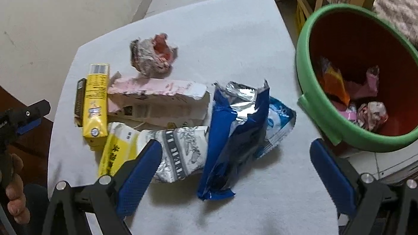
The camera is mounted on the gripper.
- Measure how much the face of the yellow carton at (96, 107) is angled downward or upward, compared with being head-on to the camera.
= Up by 31 degrees.
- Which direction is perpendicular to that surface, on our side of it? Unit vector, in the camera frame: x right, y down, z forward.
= x=0.45, y=-0.49, z=-0.75
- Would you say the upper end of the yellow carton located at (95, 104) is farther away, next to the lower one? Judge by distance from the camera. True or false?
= True.
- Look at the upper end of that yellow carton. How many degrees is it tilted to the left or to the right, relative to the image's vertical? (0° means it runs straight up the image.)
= Right by 3 degrees.
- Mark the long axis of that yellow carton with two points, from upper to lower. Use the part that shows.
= (100, 63) and (95, 146)
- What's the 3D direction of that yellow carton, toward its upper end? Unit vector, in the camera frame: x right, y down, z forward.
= x=-0.28, y=-0.87, z=0.41
